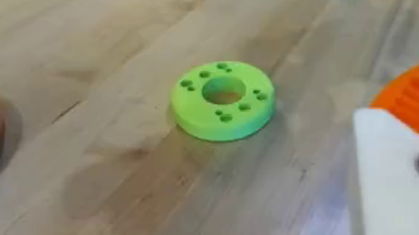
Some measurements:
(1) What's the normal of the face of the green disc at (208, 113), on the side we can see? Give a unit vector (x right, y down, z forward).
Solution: x=-0.08, y=-0.70, z=-0.71
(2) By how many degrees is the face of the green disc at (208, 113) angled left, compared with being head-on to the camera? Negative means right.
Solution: 7
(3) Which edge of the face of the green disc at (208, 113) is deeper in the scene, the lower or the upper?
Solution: the upper edge
